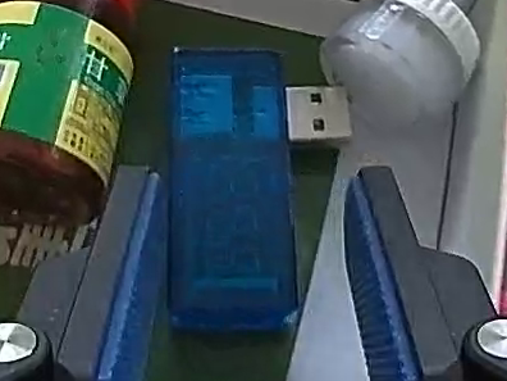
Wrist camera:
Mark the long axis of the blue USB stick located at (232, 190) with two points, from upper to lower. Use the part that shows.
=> (227, 47) and (239, 333)
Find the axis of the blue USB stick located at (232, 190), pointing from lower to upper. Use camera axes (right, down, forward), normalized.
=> (-0.05, -0.93, 0.35)
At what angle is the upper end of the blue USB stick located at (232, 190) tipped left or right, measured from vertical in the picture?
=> 2° left
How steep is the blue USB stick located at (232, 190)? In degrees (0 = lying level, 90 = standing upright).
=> 4°
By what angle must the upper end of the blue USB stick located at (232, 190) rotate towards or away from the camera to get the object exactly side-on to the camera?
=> Turn it 21° towards the camera
